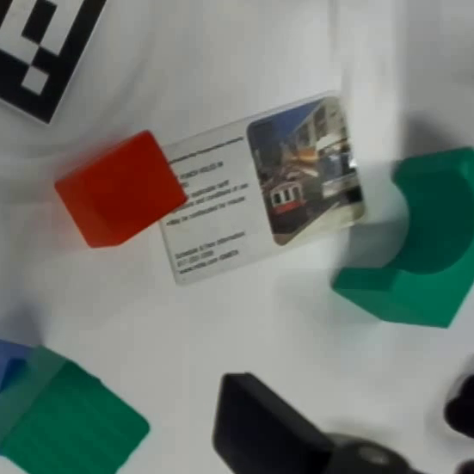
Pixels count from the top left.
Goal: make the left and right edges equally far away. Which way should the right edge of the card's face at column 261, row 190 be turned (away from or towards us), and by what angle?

turn it 34 degrees towards us

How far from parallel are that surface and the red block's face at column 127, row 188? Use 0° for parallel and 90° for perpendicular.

4 degrees

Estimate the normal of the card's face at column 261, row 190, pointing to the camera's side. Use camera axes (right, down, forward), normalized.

[0.54, 0.00, -0.84]

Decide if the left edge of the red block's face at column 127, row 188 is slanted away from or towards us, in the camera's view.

towards us

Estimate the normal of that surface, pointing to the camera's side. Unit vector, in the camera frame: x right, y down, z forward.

[0.48, 0.02, -0.87]

